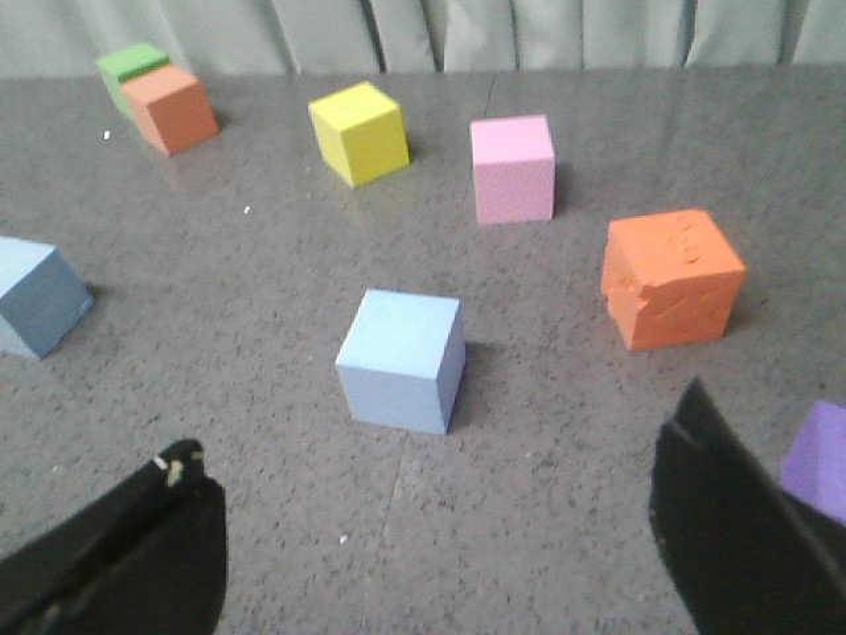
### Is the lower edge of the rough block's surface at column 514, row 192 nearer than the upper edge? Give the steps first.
Normal (right, down, forward): [-0.05, 0.74, -0.67]
Result: no

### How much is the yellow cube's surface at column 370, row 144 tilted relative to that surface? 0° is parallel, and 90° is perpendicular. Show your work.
Normal (right, down, forward): [0.49, 0.59, -0.64]
Other normal: [-0.05, 0.74, -0.67]
Result: 33°

